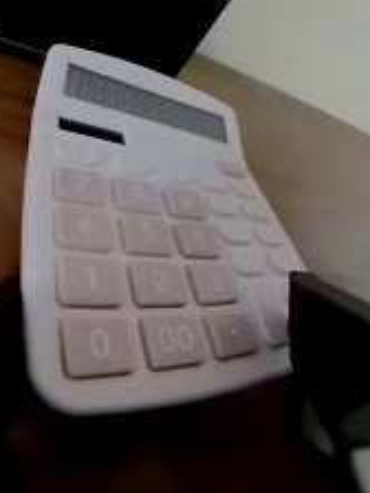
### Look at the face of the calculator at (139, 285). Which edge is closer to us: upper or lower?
lower

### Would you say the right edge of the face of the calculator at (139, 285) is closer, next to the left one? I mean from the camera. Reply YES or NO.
NO

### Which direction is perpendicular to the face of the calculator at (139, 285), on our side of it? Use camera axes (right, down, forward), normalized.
(0.48, -0.49, -0.72)

